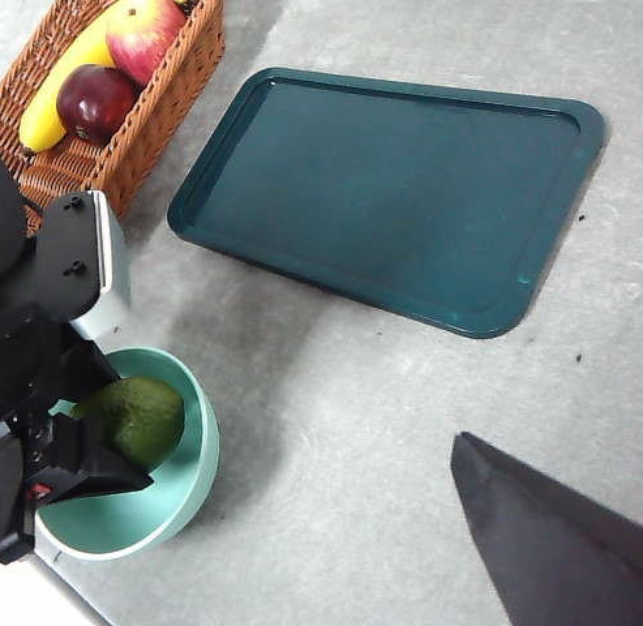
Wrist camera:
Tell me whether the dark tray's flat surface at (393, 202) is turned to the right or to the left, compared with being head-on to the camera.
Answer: To the left
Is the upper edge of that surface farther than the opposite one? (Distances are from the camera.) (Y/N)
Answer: Y
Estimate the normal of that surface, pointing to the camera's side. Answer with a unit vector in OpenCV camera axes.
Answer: [-0.29, -0.42, -0.86]
